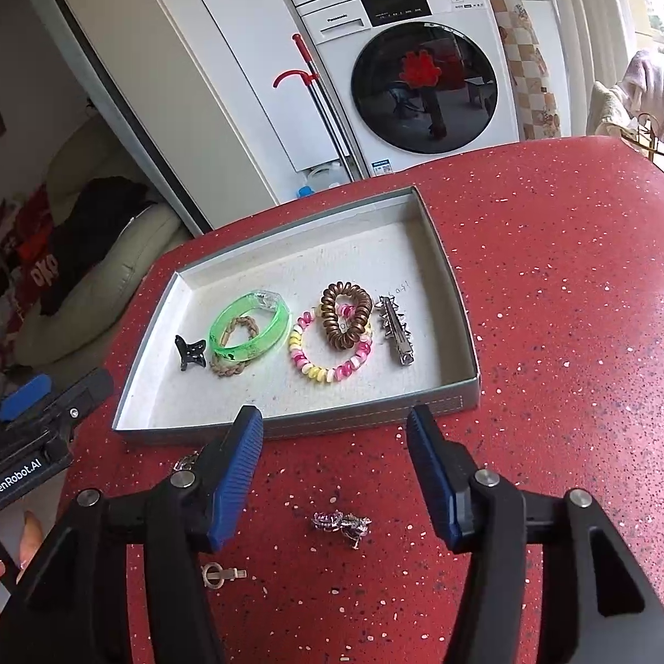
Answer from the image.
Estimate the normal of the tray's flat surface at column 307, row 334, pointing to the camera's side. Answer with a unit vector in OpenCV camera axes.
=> (-0.37, -0.59, -0.72)
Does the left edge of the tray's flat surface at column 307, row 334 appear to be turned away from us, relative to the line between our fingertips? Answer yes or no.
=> yes
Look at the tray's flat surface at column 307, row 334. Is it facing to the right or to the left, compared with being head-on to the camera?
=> left
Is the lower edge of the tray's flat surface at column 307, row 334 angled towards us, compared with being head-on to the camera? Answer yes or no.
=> yes
